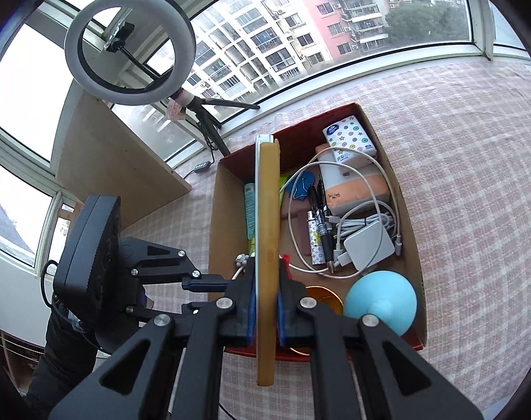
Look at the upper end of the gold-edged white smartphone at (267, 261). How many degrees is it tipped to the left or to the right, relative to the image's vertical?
1° to the right.
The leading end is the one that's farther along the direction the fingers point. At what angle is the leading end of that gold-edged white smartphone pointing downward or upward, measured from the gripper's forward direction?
72° upward.
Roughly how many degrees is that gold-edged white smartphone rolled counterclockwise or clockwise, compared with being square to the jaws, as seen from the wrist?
1° clockwise.
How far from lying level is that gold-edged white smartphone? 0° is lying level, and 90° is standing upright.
19°.
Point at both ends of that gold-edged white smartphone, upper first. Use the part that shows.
(269, 134) and (264, 386)
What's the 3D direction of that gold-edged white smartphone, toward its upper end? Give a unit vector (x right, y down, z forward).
x=0.02, y=-1.00, z=0.05
